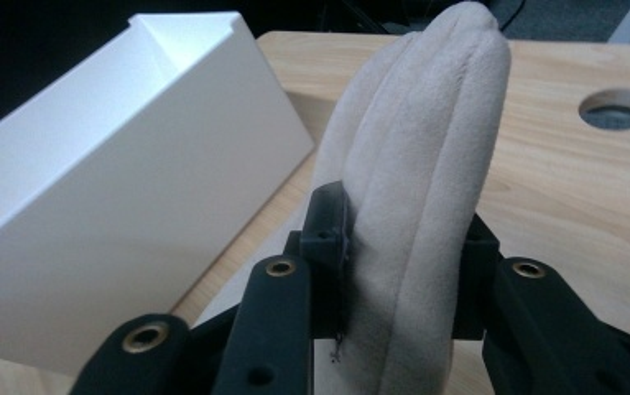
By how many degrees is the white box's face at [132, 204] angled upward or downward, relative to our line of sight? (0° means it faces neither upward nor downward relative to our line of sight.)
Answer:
down by 21°
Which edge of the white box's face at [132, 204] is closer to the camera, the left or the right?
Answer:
left
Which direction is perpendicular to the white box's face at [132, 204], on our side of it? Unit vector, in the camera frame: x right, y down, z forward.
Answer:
[0.68, 0.32, -0.66]
